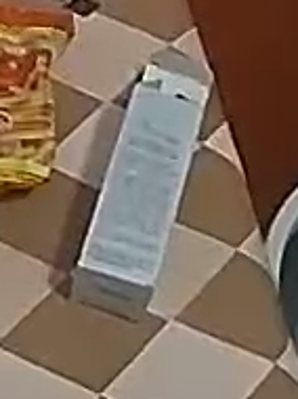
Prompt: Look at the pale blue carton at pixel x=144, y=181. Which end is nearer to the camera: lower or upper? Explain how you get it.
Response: Ends: lower x=110, y=308; upper x=178, y=53
Axis, upper to lower (right, down, forward): (-0.21, 0.79, -0.58)
Result: Lower

